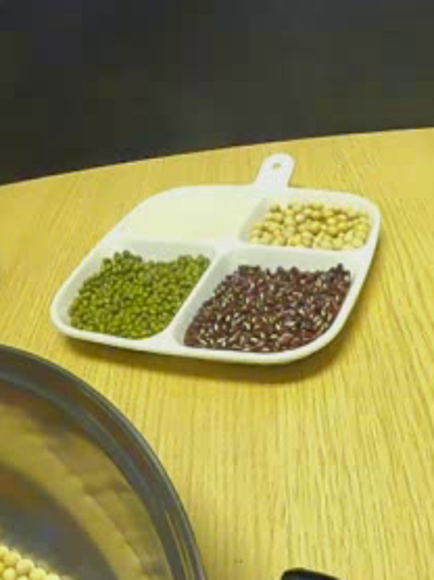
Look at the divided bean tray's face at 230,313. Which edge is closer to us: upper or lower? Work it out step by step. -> Normal (right, down, forward): (-0.22, -0.78, -0.59)
Result: Lower
